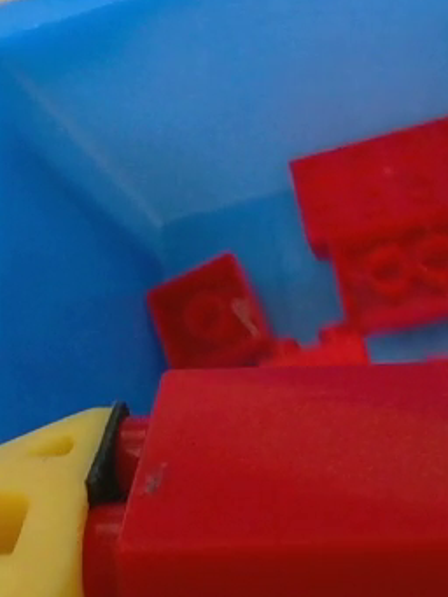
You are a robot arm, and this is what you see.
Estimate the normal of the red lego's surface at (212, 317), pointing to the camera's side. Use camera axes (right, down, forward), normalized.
(-0.27, -0.20, -0.94)

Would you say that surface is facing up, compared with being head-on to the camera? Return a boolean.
true

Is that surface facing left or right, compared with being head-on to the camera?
left

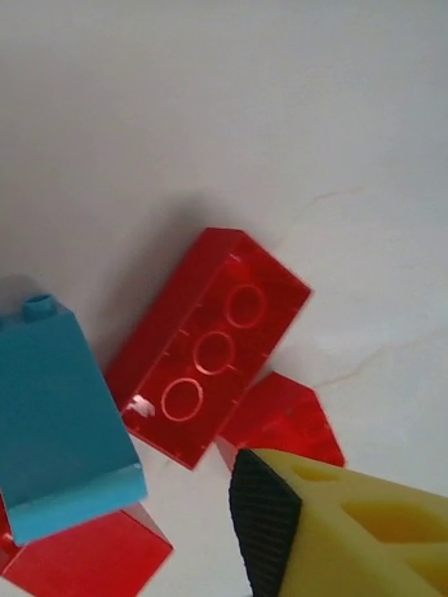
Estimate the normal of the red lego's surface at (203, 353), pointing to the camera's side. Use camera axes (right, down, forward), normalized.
(0.54, 0.17, -0.82)

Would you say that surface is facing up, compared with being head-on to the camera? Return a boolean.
false

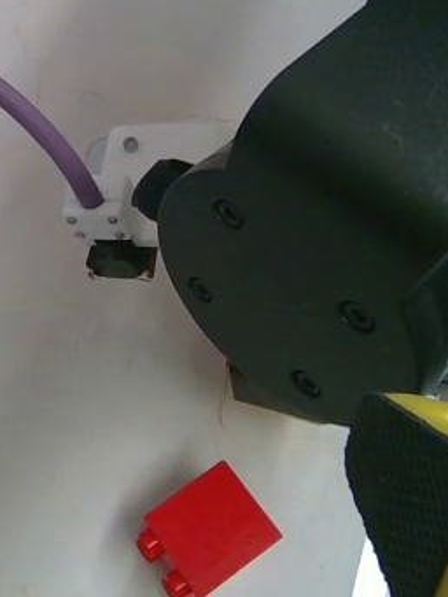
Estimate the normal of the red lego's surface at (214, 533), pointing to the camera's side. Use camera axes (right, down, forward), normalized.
(0.18, -0.41, -0.89)

